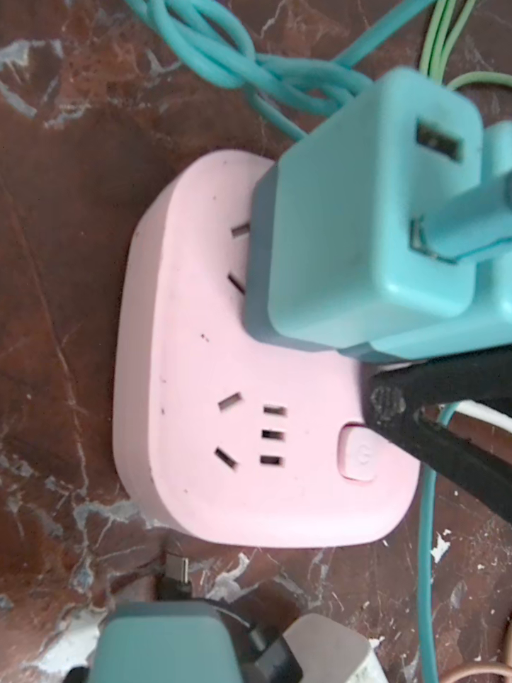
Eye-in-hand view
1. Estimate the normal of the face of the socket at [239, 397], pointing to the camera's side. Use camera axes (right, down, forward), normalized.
(0.57, -0.15, -0.81)
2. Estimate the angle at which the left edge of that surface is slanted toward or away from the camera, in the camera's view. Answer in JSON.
{"direction": "toward", "degrees": 33}
